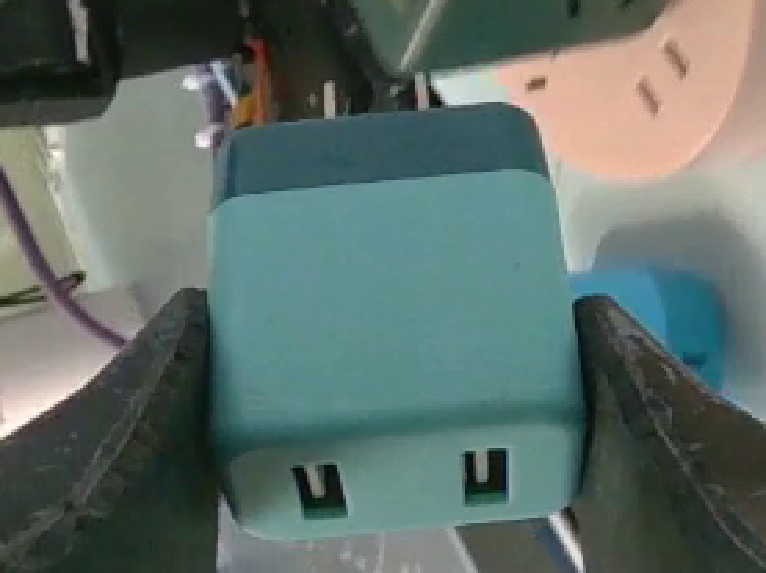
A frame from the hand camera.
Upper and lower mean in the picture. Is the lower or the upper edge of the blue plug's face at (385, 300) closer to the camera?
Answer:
Lower.
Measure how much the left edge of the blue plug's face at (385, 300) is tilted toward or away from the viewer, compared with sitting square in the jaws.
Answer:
0°.
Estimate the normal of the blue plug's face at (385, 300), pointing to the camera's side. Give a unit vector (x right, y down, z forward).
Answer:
(-0.04, -0.50, -0.86)
